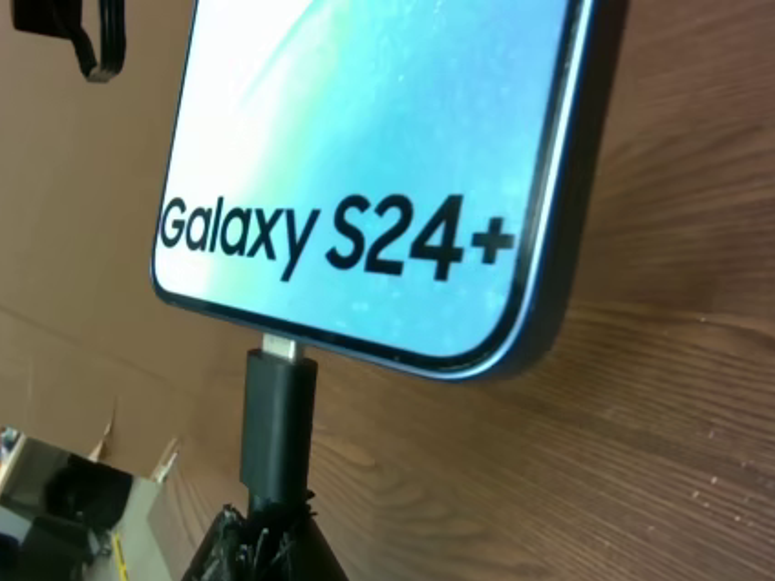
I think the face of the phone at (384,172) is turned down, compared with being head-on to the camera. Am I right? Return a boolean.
False
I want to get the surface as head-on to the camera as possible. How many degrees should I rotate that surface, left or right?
Turn it 40 degrees right
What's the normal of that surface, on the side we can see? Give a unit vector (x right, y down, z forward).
(-0.60, -0.19, -0.77)
